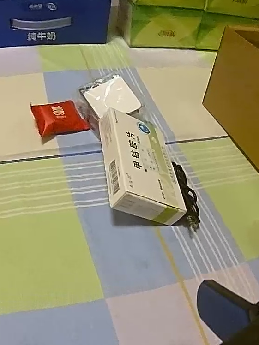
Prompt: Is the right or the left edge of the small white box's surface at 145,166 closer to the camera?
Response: The left edge

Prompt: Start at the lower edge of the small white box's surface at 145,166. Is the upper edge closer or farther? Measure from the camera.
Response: Farther

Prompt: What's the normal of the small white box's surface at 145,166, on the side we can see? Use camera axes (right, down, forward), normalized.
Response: (0.56, -0.62, -0.55)

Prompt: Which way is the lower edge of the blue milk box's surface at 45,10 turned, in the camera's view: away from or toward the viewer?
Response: Away from the viewer

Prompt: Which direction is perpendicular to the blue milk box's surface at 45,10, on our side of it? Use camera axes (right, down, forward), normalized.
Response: (0.28, 0.70, -0.66)

